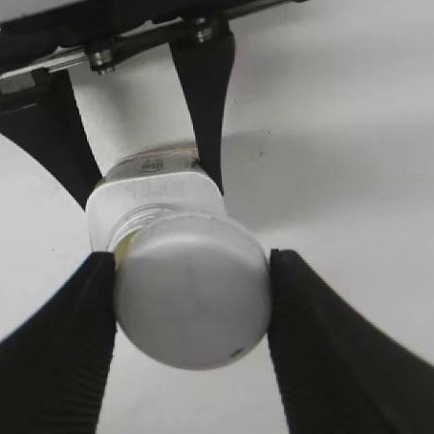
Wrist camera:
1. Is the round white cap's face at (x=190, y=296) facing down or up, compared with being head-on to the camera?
down
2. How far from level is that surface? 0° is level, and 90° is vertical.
4 degrees
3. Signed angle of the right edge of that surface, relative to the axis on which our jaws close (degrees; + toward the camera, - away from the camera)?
2
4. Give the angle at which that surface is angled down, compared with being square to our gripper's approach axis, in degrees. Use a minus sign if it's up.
-19
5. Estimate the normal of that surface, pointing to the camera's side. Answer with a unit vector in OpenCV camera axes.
(0.04, 0.16, -0.99)
